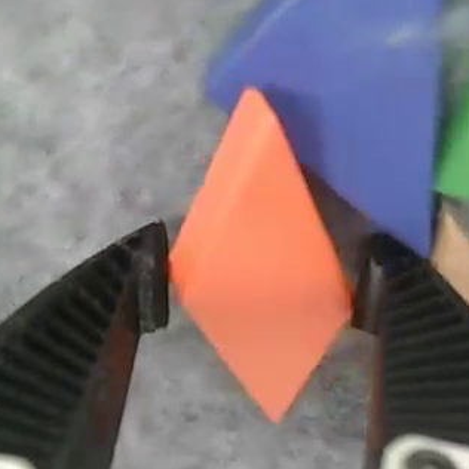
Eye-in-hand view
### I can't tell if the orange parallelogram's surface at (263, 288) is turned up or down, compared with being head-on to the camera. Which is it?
Down

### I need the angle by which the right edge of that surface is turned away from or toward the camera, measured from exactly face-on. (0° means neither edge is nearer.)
10° away

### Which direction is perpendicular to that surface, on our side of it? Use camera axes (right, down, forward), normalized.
[0.10, 0.54, -0.84]

